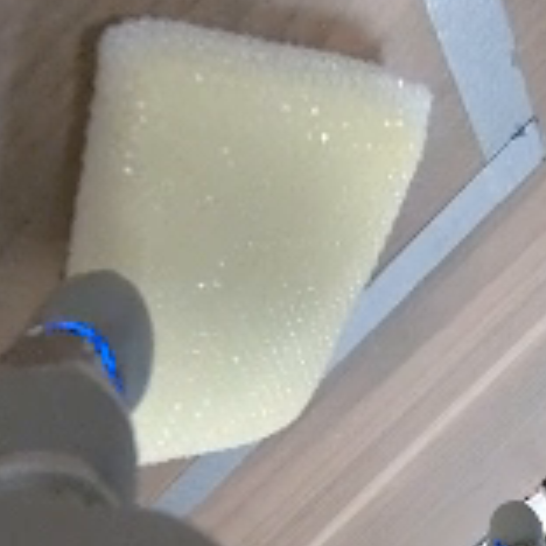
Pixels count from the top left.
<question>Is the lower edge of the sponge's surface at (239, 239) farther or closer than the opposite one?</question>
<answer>Farther</answer>
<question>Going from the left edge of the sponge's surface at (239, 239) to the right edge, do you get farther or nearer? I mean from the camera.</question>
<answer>Farther</answer>
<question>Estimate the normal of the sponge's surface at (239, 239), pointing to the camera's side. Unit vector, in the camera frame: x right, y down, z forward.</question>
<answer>(0.42, 0.60, -0.68)</answer>
